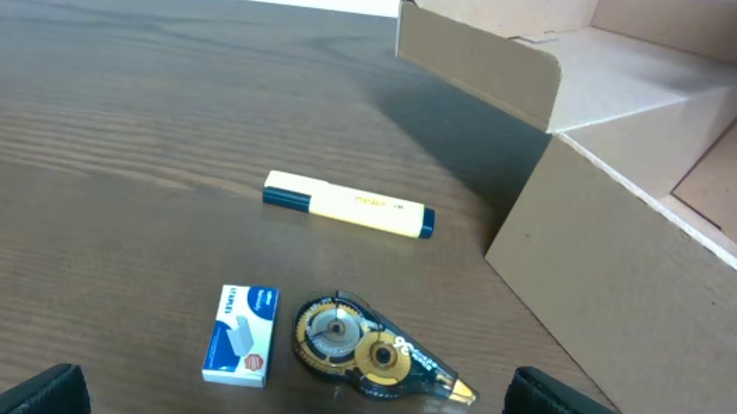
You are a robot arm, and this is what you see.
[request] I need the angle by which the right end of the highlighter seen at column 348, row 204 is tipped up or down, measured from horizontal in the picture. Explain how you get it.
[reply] Ends: right column 434, row 225; left column 264, row 184
Result: down by 14 deg
